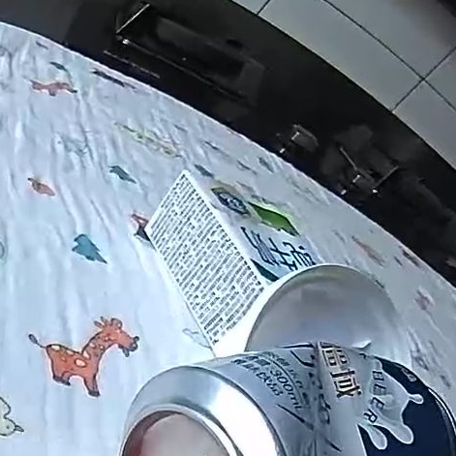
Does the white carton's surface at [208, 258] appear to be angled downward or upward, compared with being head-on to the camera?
Upward
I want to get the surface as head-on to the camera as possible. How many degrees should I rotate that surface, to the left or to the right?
Turn it to the right by 49°
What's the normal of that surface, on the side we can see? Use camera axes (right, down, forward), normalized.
(-0.72, -0.18, -0.67)
